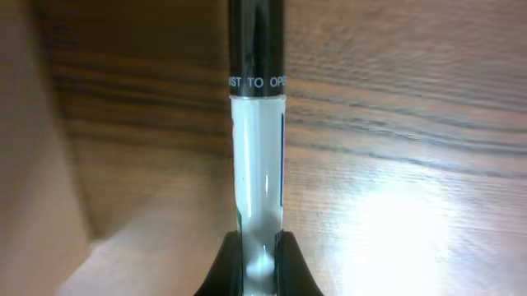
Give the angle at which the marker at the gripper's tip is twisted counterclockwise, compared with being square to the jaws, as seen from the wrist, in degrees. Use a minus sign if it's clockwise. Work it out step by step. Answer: Ends: upper 256,0; lower 259,295
Axis, lower to upper (right, down, forward): (0.00, -0.96, -0.28)
Fingers: (0.00, -0.42, 0.91)
Result: 1
